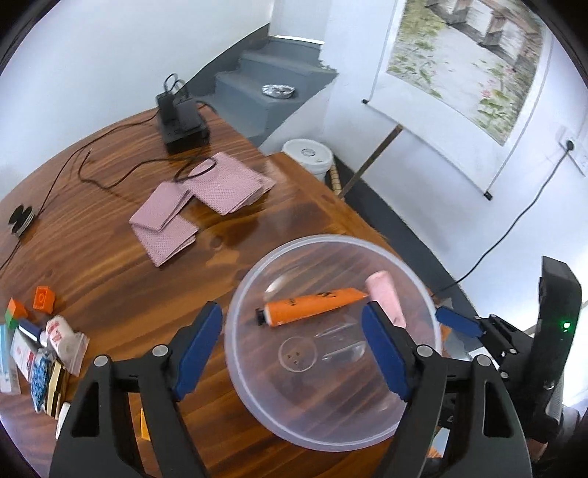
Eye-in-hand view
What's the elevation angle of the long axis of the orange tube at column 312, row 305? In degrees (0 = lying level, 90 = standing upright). 8 degrees
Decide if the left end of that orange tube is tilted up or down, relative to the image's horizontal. down
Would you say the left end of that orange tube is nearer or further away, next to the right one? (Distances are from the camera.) nearer
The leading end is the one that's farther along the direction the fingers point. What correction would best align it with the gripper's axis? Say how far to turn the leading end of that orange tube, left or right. turn it 67 degrees left
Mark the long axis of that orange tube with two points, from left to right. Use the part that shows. column 257, row 318 and column 366, row 290
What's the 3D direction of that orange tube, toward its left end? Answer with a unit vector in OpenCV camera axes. [-0.91, 0.10, -0.41]
